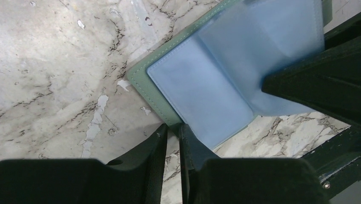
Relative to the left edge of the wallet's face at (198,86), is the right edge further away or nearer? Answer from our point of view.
further away
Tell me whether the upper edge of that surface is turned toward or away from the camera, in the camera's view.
toward the camera
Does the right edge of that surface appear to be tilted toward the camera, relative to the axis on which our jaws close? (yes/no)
no
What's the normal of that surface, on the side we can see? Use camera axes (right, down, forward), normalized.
[0.24, 0.32, -0.92]
